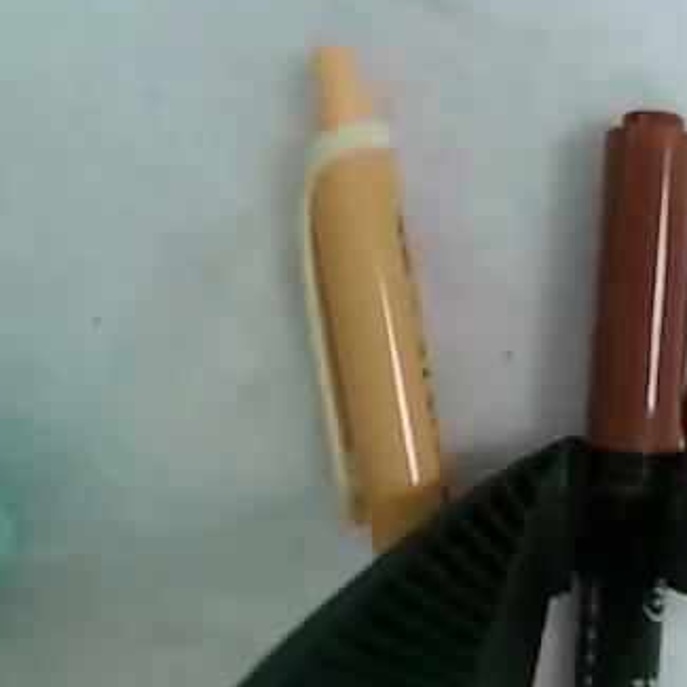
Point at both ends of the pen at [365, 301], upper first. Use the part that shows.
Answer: [336, 47] and [392, 548]
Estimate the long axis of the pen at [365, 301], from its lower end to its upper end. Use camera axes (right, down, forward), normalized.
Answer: [-0.11, -0.99, -0.05]
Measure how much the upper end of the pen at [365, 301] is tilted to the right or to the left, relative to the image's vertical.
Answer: left by 6°
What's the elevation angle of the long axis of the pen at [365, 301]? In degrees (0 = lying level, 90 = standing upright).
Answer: 0°
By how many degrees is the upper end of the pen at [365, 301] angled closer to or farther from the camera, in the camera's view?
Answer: closer by 1°
